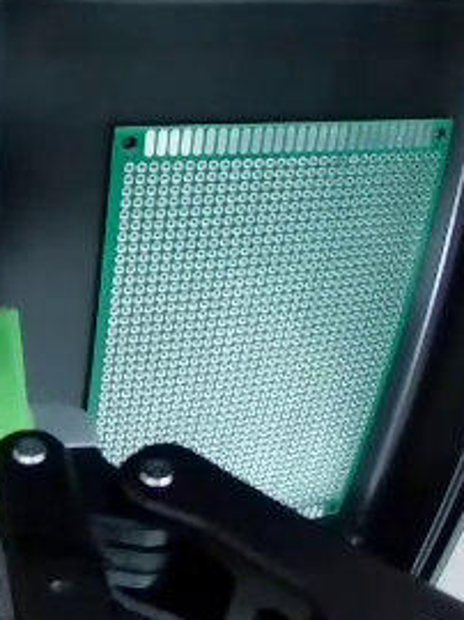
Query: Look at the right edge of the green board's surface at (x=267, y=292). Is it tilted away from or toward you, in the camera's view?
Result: away
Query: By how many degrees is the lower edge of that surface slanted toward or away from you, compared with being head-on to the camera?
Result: away by 35°
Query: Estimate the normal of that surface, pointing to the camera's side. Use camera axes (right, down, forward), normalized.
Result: [0.35, 0.55, -0.76]
